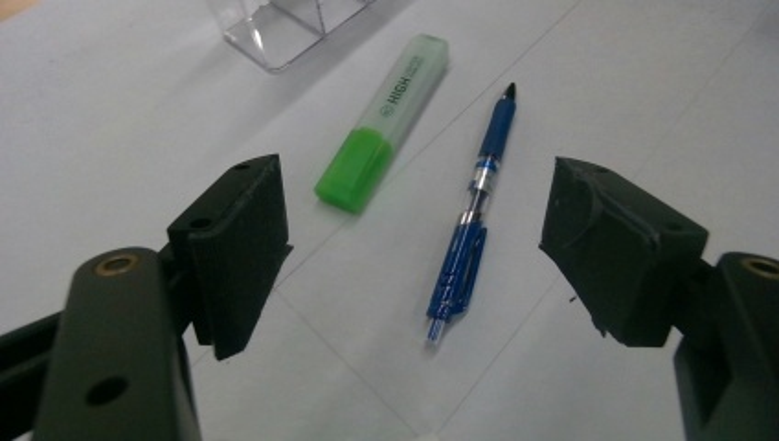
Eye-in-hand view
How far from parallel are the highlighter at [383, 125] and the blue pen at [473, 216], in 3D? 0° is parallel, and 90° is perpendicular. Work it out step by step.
Ends: lower [332, 206]; upper [440, 37]
Axis, upper to lower (right, down, forward): (-0.46, 0.81, -0.36)
Other ends: upper [510, 83]; lower [437, 344]
Other axis, lower to upper: (0.32, -0.87, 0.38)
Result: 9°
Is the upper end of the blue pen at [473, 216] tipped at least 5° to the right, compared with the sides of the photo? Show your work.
Ends: upper [510, 83]; lower [437, 344]
Result: yes
